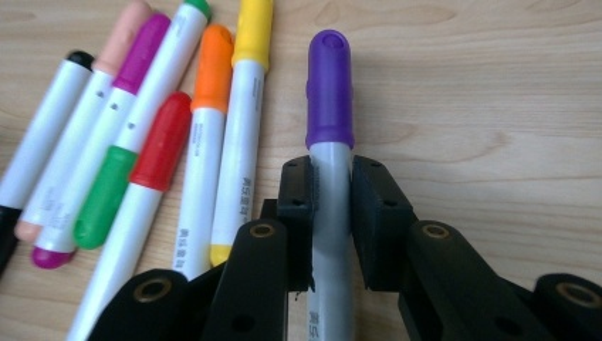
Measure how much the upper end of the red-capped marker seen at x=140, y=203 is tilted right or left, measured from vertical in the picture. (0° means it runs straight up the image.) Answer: right by 22°
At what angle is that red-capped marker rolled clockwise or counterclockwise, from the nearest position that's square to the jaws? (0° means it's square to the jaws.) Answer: clockwise by 20°
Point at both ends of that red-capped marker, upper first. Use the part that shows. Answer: x=185, y=93 and x=85, y=337
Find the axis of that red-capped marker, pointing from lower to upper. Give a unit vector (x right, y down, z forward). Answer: (0.30, -0.94, 0.18)
